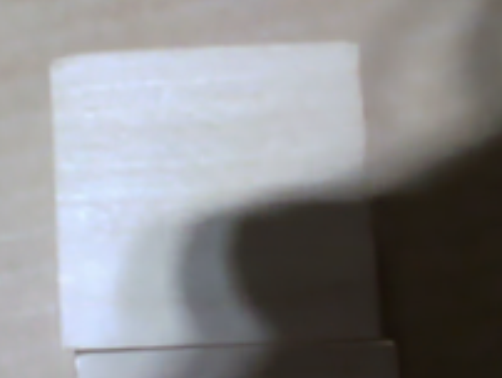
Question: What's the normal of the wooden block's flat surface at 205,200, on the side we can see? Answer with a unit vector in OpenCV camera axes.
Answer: x=0.09, y=-0.11, z=-0.99

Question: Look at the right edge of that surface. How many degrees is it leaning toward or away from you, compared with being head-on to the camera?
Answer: 3° away

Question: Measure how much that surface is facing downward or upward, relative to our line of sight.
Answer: 5° up

